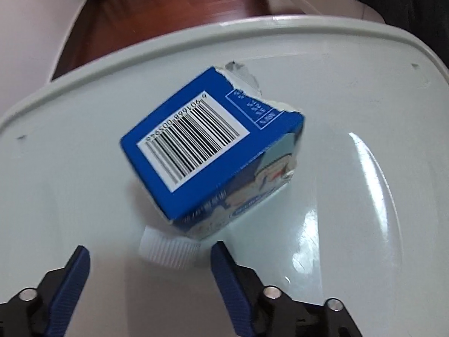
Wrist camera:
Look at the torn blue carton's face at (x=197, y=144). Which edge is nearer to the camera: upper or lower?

lower

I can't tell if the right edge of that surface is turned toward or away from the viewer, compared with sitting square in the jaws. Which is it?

toward

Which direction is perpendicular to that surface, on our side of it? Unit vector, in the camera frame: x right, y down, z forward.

(-0.08, -0.38, -0.92)

